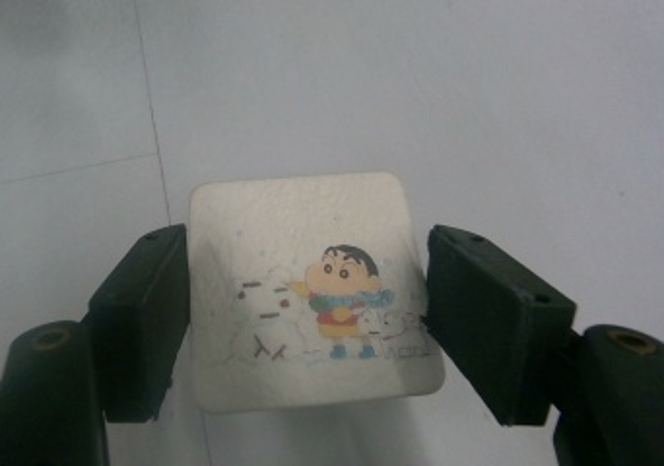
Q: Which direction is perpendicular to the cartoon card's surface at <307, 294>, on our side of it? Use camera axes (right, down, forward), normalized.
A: [0.13, -0.38, -0.91]
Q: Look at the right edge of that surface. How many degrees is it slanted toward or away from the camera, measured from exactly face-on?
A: Away by 5 degrees.
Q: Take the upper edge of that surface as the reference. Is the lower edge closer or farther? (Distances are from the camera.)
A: Closer.
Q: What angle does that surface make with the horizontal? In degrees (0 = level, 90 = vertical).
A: 3 degrees.
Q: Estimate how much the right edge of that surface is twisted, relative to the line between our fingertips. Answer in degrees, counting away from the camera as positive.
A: -1
